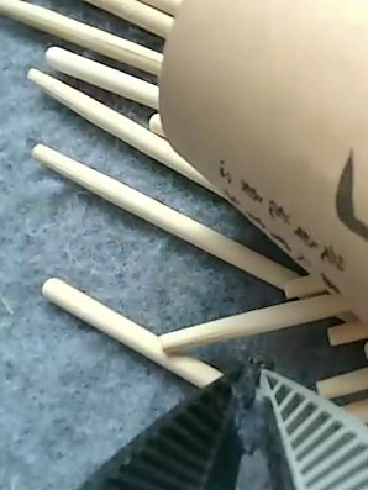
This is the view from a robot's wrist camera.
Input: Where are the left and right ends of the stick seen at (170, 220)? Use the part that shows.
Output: (32, 150) and (291, 282)
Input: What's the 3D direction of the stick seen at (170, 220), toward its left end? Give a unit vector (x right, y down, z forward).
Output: [-0.86, -0.44, 0.26]
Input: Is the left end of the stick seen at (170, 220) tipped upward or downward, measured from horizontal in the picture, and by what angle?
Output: 27 deg upward.
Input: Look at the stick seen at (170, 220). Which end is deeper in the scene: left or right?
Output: The left end.
